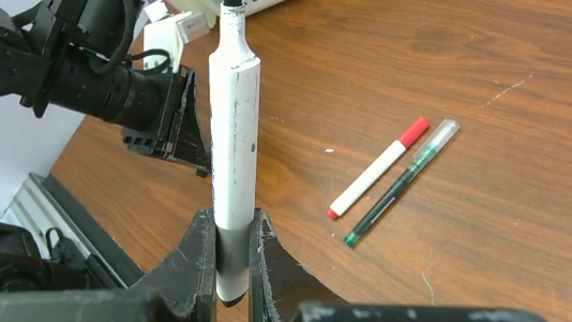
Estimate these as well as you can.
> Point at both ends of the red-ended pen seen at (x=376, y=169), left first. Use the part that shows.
(x=329, y=216) and (x=426, y=120)
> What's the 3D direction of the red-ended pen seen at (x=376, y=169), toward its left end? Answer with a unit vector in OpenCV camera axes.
(-0.70, 0.72, 0.05)
